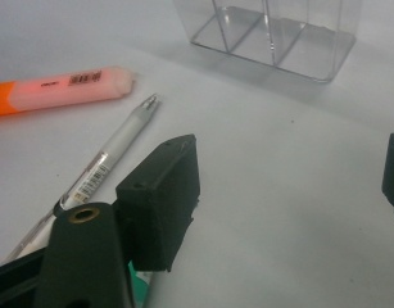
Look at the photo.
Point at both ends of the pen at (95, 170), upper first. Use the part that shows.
(158, 96) and (12, 265)
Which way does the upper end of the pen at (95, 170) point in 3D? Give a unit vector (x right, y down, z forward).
(0.54, -0.79, 0.28)
